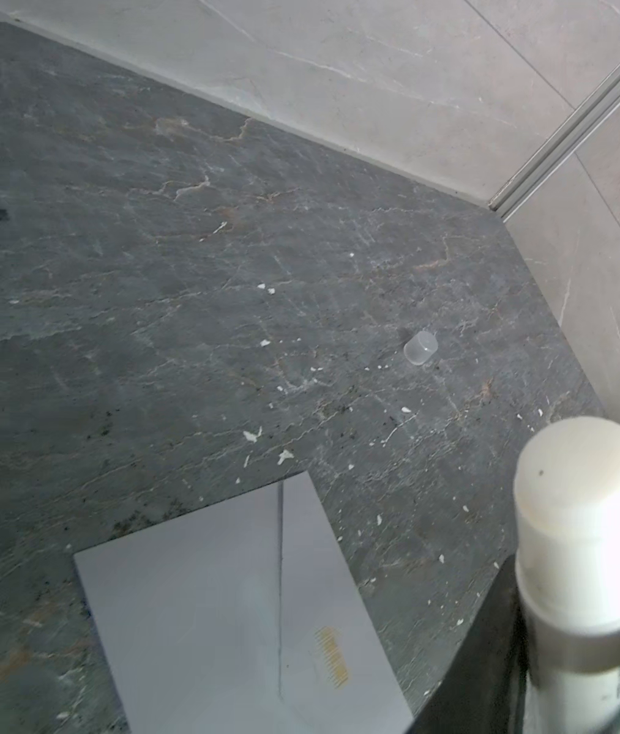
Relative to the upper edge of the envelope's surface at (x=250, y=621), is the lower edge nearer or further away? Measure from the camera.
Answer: Nearer.
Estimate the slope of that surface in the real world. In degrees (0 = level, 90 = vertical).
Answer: 1°.
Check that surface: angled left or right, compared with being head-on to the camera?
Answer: Right.
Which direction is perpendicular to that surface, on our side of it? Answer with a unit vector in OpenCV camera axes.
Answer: (0.39, -0.51, -0.77)
